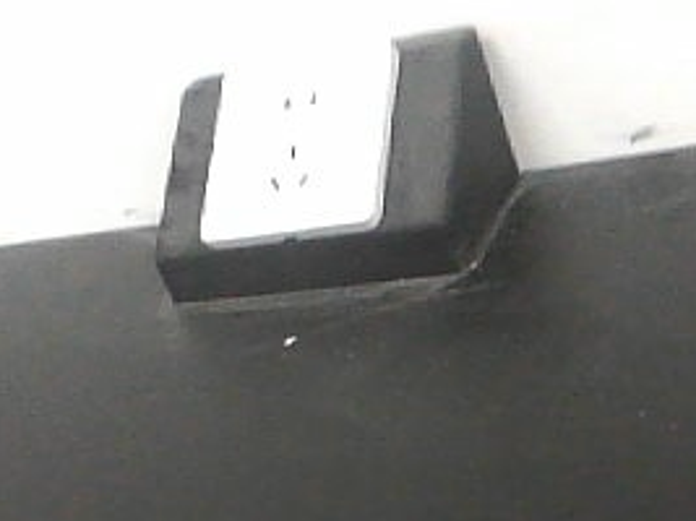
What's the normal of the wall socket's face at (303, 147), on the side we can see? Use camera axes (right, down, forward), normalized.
(-0.43, -0.48, -0.77)
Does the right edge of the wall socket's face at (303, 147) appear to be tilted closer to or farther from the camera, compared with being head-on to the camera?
closer
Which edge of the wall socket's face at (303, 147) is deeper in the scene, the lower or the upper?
upper
